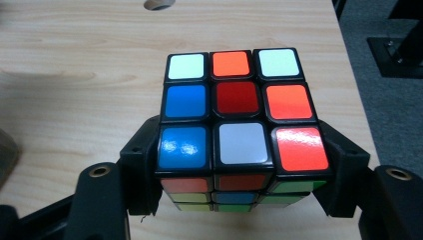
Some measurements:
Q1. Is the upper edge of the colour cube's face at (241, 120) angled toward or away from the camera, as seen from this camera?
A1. away

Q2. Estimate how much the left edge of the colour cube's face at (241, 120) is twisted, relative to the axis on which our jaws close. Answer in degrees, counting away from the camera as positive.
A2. 3

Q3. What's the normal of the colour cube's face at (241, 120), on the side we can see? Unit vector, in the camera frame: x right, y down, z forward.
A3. [-0.05, -0.44, -0.90]

